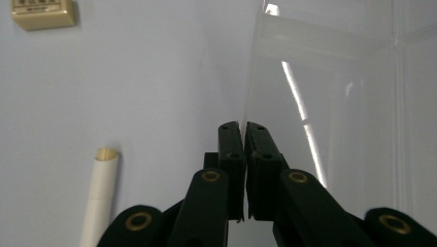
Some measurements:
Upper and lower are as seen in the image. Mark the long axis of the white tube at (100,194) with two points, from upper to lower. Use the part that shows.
(107,147) and (92,246)
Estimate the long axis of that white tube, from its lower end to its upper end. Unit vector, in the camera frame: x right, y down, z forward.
x=0.07, y=-0.98, z=0.19
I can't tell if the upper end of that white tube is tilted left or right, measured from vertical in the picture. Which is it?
right
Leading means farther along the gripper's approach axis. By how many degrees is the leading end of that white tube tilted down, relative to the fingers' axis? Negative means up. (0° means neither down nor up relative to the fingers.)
-61
